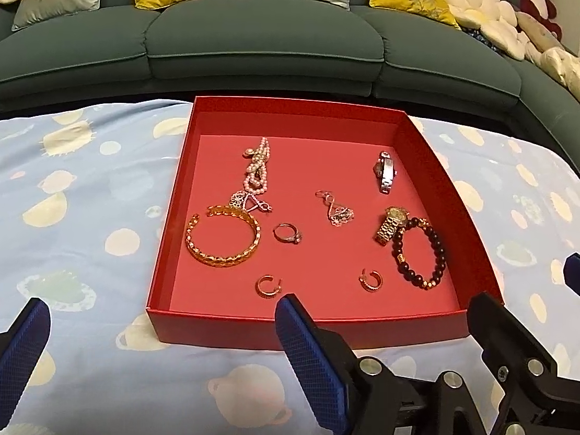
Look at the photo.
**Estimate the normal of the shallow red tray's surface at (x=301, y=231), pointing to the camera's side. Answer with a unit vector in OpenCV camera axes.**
x=0.15, y=-0.67, z=-0.73

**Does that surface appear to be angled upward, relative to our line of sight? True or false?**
True

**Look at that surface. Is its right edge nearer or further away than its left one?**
Further away

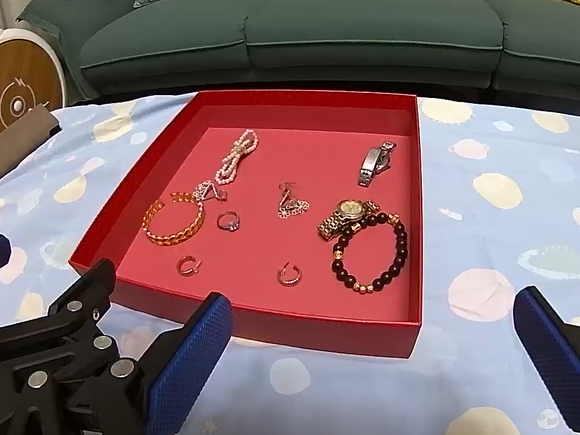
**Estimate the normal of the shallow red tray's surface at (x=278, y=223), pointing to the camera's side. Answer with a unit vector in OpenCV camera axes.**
x=-0.15, y=-0.67, z=-0.72

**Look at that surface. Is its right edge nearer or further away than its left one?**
Nearer

